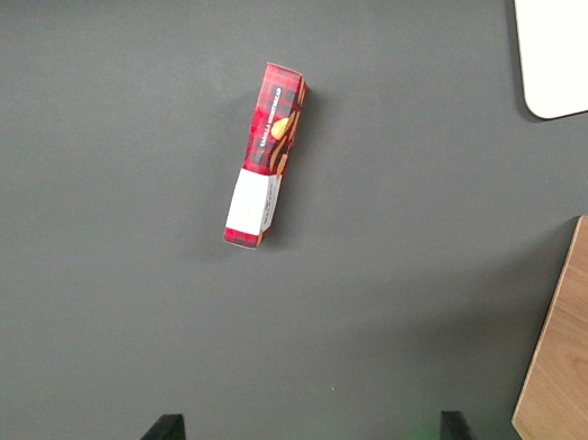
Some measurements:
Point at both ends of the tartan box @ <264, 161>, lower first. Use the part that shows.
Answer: <243, 246> and <287, 69>
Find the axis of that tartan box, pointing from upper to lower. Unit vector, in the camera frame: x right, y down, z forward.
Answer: [-0.27, 0.95, 0.15]
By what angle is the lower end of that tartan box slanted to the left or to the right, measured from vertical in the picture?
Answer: 14° left.
